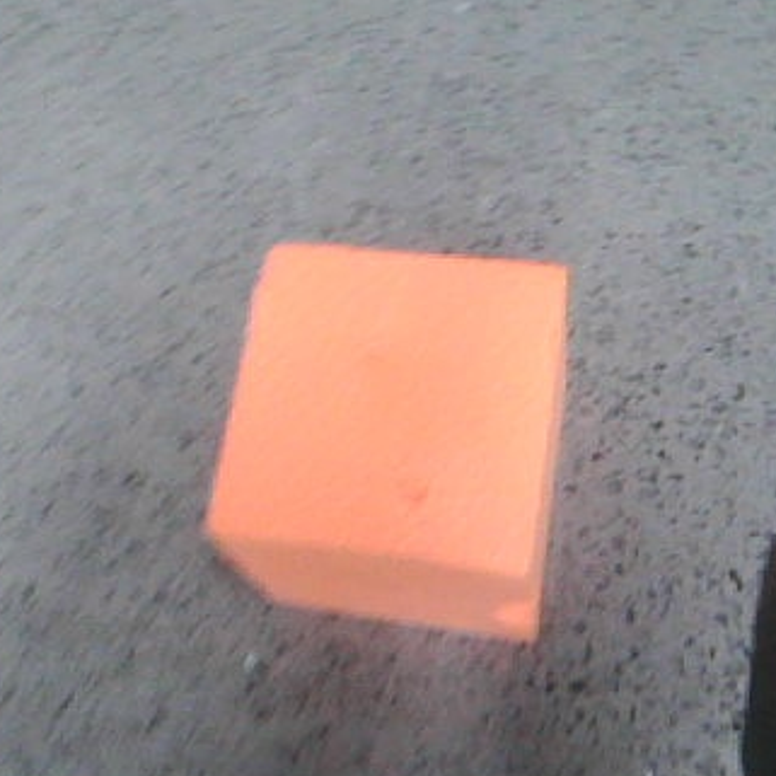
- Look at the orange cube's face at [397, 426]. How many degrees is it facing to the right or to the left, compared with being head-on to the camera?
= 8° left.
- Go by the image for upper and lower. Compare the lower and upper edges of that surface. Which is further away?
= Upper.
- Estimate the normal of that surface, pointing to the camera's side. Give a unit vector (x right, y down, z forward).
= x=-0.13, y=-0.36, z=-0.92
